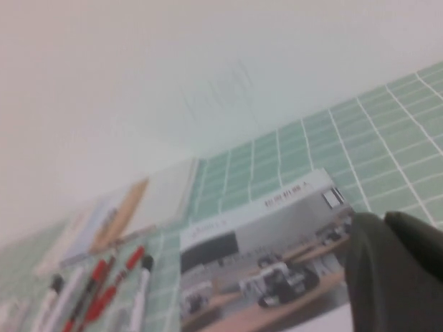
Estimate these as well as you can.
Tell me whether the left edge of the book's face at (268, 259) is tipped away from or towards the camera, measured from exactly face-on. Away.
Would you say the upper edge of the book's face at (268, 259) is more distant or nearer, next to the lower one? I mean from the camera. More distant.
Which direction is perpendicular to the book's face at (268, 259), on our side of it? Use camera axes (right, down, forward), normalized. x=-0.44, y=-0.82, z=-0.37
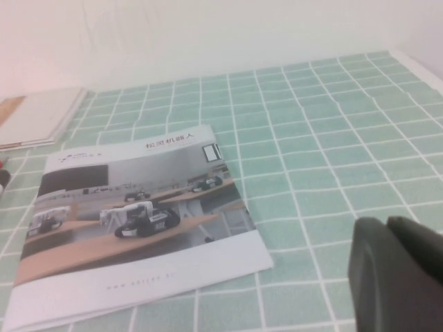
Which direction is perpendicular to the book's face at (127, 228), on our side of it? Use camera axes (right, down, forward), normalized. x=-0.11, y=-0.85, z=-0.51
